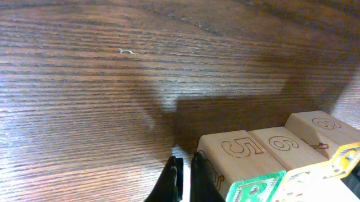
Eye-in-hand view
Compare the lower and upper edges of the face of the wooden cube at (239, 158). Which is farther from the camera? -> upper
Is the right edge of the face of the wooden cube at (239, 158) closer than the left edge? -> no
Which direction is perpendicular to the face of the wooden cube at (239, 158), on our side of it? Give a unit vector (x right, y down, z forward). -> x=0.10, y=-0.87, z=-0.48
